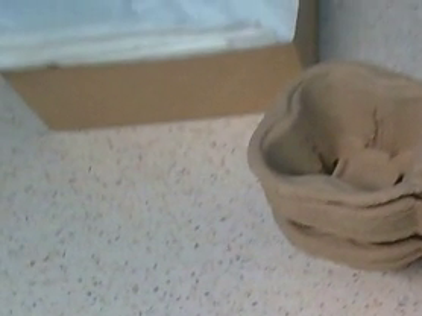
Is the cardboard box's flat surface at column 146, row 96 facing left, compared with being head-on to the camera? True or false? true
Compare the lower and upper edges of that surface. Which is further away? lower
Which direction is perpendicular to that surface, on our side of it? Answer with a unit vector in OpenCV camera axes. [-0.10, 0.77, -0.63]
